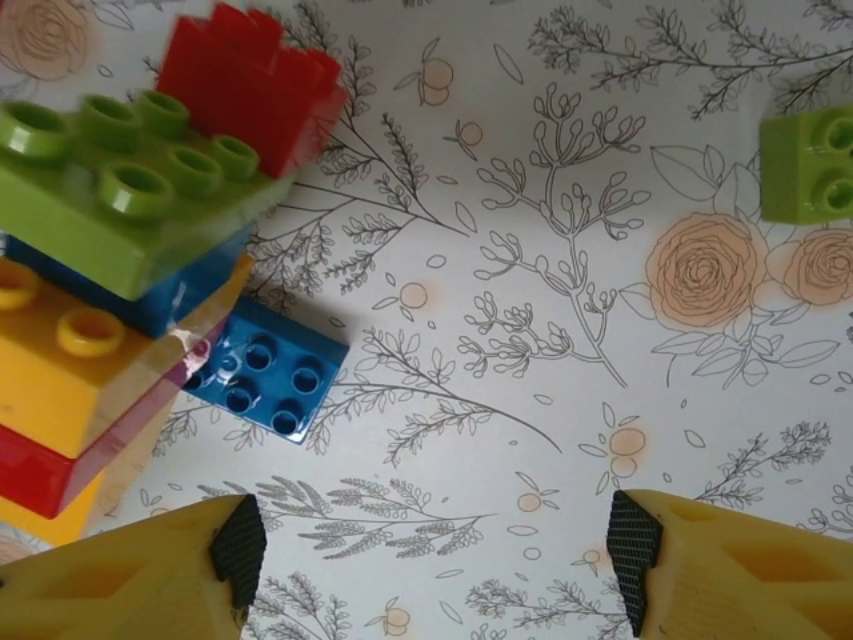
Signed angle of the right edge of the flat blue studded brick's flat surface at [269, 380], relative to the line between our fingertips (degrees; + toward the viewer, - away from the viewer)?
-1
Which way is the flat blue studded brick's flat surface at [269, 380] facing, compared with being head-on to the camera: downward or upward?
downward
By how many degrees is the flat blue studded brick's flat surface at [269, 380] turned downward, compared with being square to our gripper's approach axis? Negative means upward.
-15
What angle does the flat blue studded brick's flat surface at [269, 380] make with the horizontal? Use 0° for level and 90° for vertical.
5°
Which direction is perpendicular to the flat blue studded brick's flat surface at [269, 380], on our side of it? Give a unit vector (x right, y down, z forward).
[0.01, 0.17, -0.99]
